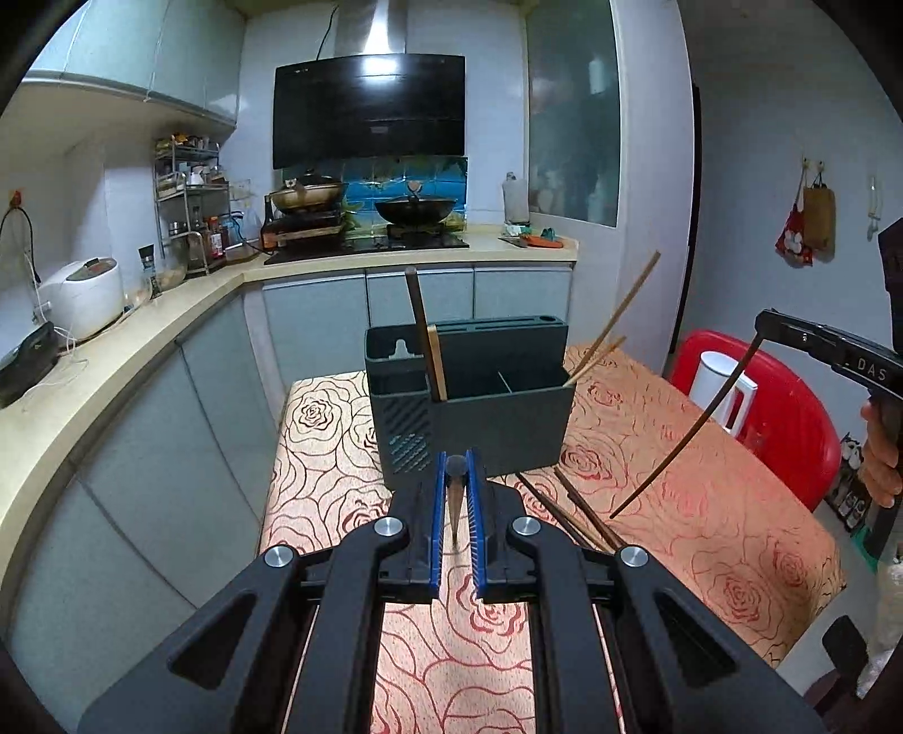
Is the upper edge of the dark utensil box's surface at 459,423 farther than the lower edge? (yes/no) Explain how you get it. Normal (right, down, forward): (0.19, 0.48, -0.86)
Result: no
